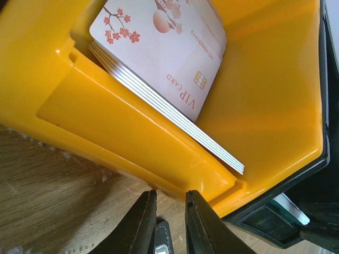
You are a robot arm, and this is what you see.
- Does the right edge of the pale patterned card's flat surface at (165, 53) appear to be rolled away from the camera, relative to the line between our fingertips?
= Yes
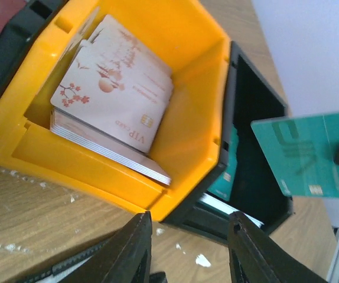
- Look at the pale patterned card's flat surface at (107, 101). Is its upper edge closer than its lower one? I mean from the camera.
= No
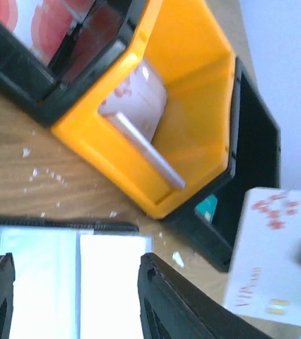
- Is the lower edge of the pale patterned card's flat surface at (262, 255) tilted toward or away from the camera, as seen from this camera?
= Away
